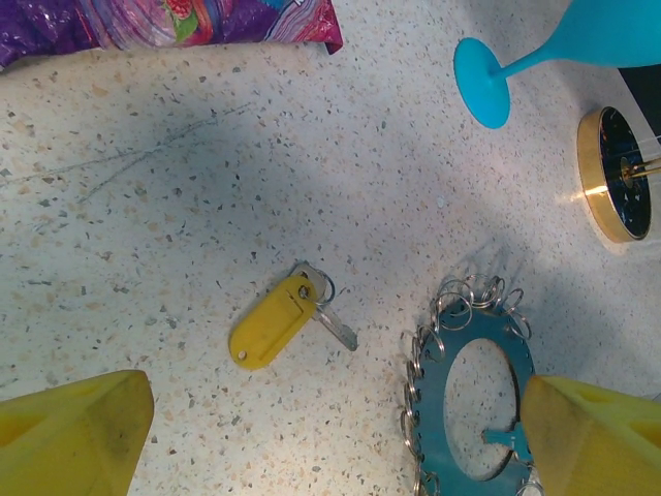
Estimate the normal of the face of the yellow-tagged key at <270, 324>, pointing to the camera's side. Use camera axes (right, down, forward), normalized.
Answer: x=0.57, y=-0.12, z=-0.81
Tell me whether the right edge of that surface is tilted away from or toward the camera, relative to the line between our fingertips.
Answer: Away from the camera
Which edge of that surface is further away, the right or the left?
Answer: The right edge
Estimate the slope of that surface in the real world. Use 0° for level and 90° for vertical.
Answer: 3 degrees
